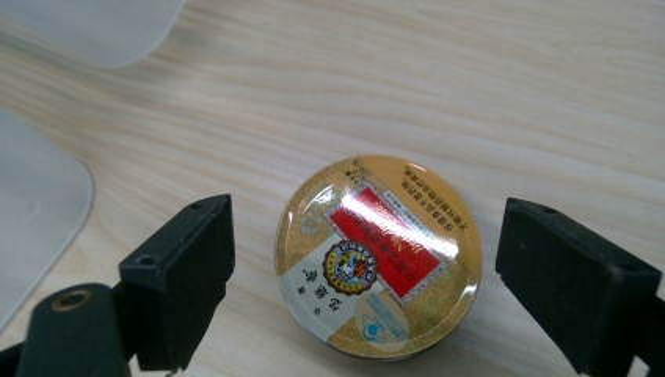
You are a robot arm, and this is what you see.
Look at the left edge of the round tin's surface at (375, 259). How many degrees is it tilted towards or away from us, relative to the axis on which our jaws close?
3° away from us
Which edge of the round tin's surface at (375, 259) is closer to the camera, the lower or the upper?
the lower edge
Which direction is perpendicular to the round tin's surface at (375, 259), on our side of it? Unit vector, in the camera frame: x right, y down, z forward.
x=-0.04, y=-0.41, z=-0.91
